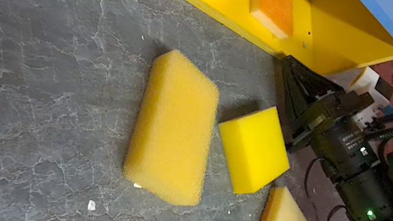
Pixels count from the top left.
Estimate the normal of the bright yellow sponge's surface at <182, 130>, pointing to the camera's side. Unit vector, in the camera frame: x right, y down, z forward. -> x=0.74, y=-0.18, z=-0.65
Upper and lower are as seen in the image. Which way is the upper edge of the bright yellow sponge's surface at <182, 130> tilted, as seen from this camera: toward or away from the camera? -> Away
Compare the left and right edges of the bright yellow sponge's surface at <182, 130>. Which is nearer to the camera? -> Left
